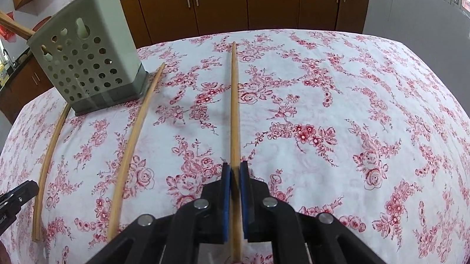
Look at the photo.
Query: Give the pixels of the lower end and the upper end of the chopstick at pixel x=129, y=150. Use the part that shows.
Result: x=111, y=242 and x=164, y=62
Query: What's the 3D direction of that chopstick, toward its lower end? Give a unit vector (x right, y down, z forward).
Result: [0.04, 0.80, -0.60]
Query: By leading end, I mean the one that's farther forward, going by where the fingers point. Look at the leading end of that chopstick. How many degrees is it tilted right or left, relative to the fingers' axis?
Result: 3° left
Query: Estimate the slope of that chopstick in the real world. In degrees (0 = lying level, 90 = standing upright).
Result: 1°
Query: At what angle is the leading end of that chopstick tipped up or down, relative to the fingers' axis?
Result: 36° up
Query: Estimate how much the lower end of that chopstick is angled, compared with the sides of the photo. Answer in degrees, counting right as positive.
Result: -16
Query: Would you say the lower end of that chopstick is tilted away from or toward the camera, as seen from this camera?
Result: Toward the camera
